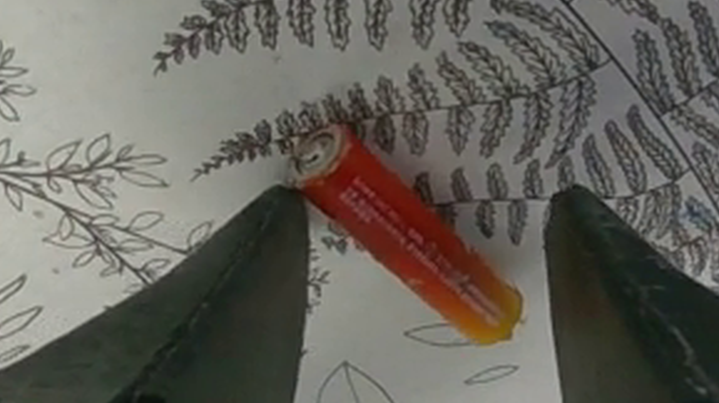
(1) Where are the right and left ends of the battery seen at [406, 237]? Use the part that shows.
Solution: [511, 334] and [303, 142]
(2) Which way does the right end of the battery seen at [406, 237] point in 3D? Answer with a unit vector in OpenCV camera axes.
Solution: [0.71, 0.66, 0.26]
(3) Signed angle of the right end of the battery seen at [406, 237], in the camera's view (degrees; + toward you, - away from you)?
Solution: -18
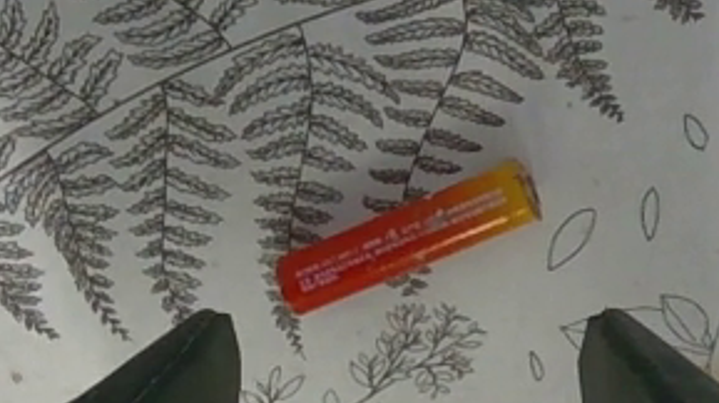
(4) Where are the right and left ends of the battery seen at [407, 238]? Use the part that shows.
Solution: [532, 183] and [282, 293]
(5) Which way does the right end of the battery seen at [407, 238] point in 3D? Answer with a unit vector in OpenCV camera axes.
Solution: [0.89, -0.40, -0.22]
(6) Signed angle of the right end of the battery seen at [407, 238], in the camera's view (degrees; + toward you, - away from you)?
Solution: 11
